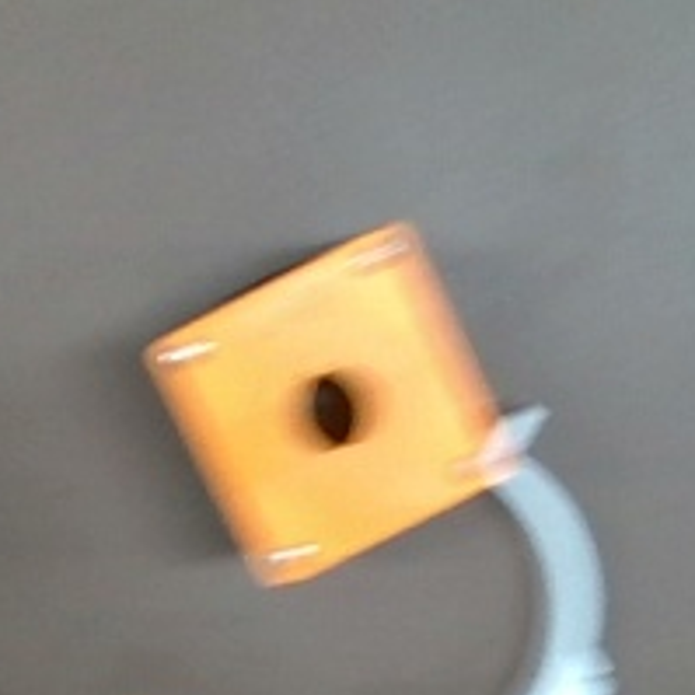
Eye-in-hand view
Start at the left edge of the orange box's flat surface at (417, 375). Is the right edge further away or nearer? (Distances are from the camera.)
Further away
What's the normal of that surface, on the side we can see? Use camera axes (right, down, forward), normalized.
[0.14, 0.05, -0.99]
